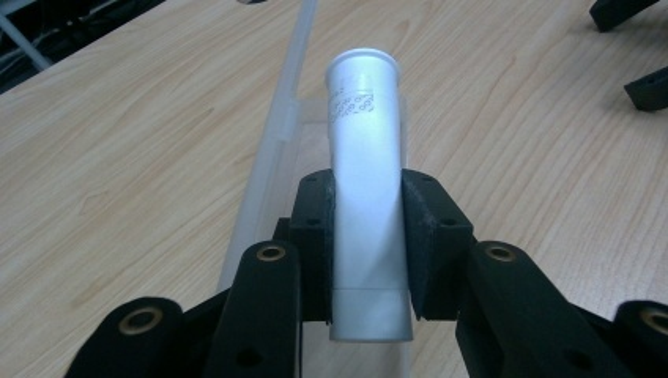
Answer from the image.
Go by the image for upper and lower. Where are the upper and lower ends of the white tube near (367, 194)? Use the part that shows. (363, 49) and (370, 341)
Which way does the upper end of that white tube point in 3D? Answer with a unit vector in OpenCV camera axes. [0.01, -0.94, 0.35]
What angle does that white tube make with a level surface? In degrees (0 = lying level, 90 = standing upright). 13 degrees
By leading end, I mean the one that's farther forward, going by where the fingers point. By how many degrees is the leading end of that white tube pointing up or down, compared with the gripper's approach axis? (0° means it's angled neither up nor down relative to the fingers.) Up by 52 degrees
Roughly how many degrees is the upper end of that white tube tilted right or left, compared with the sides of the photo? Left by 1 degree
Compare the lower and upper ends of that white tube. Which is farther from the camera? The upper end
